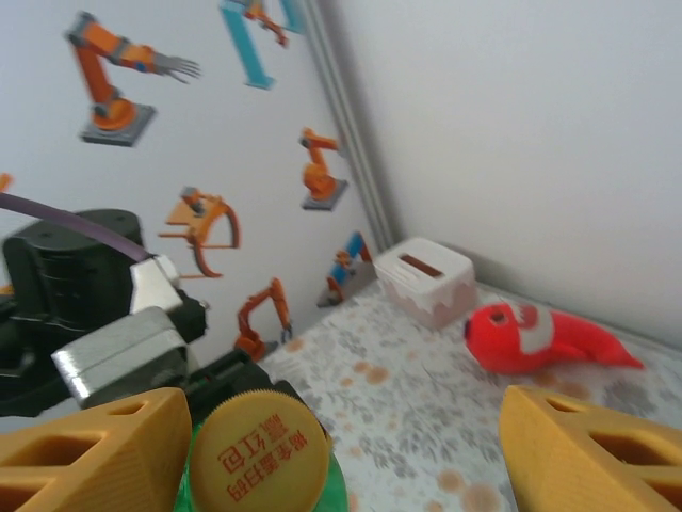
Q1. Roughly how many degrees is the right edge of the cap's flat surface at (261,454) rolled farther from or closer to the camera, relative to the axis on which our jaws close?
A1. 20 deg farther

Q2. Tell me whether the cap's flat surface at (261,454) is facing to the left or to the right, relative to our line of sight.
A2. right

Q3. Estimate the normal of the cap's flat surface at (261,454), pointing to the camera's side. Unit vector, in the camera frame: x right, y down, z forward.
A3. [0.33, -0.35, -0.87]

